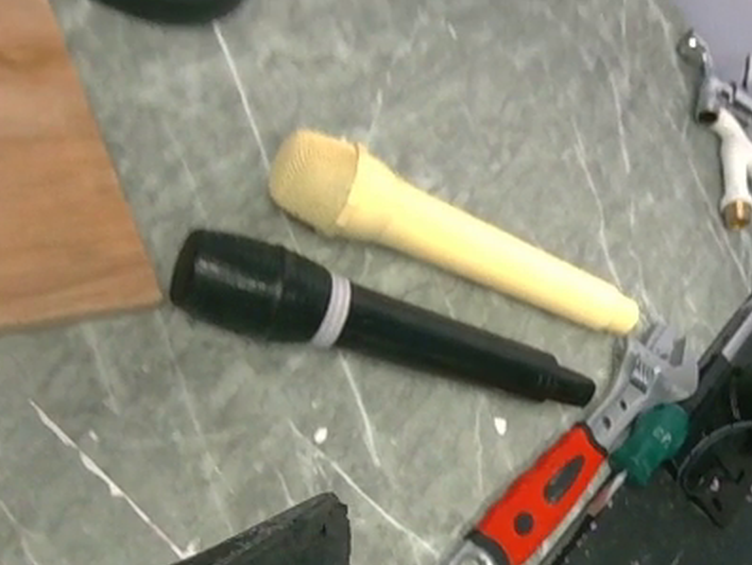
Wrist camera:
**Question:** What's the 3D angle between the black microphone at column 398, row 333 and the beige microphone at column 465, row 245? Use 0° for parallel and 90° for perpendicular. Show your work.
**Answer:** Ends: right column 594, row 392; left column 174, row 267
Axis, left to right (right, down, forward): (0.87, 0.28, 0.40)
Other ends: right column 637, row 321; left column 274, row 161
Other axis, left to right: (0.86, 0.31, 0.40)
Result: 2 deg

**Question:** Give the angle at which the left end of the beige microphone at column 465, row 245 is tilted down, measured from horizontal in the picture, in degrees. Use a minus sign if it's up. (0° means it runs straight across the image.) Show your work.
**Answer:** Ends: left column 274, row 161; right column 637, row 321
Result: -24

